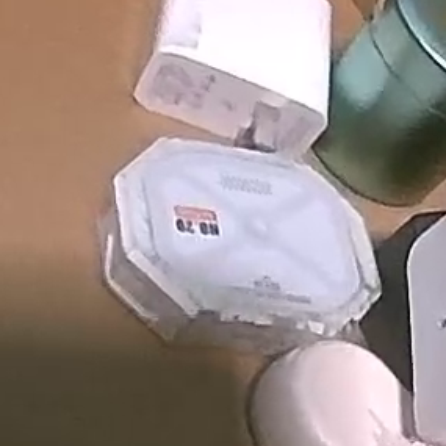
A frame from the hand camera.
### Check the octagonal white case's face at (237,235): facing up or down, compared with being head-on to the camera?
up

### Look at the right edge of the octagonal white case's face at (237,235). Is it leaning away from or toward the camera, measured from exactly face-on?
away

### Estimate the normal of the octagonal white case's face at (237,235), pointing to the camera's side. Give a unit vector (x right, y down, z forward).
[0.36, -0.50, -0.79]

